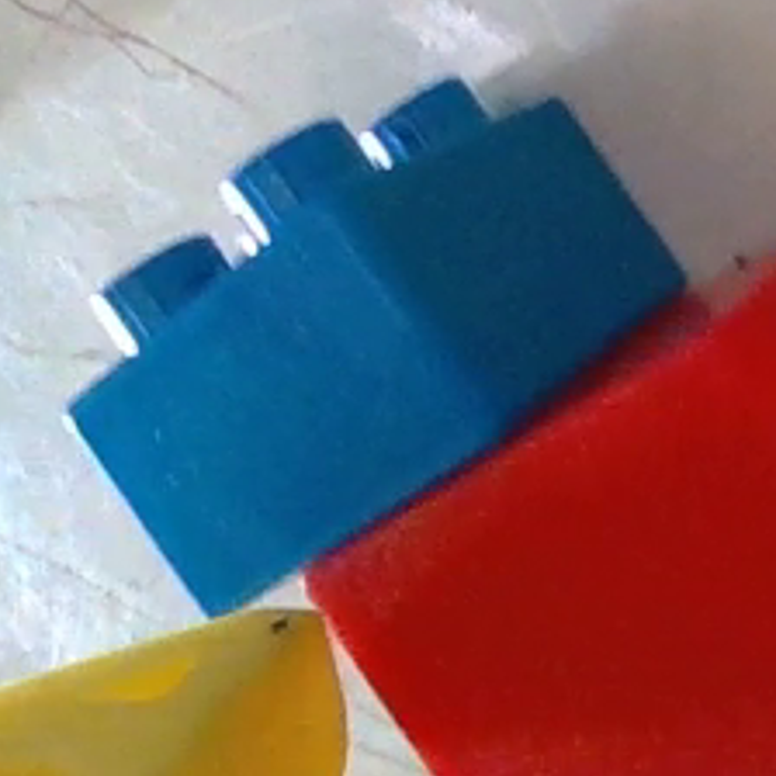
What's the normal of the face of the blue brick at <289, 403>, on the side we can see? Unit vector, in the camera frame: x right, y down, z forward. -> [-0.56, 0.32, -0.76]
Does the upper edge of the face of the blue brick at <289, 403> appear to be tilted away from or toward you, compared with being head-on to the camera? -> toward
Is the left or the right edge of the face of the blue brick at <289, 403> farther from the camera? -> left
